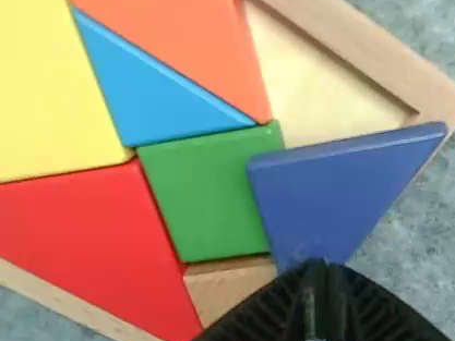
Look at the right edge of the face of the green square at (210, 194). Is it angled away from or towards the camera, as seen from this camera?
Towards the camera
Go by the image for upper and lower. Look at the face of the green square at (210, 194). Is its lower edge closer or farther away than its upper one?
Farther away
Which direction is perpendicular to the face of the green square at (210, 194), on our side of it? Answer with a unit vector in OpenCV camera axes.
[-0.26, 0.38, -0.89]
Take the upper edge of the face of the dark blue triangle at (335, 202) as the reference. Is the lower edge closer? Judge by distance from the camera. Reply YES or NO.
NO
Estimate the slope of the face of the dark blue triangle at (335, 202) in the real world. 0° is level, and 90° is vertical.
6°
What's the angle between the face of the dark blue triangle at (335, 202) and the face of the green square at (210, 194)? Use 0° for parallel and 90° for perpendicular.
6°
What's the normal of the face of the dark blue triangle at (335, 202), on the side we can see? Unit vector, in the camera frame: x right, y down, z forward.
[-0.26, 0.47, -0.84]
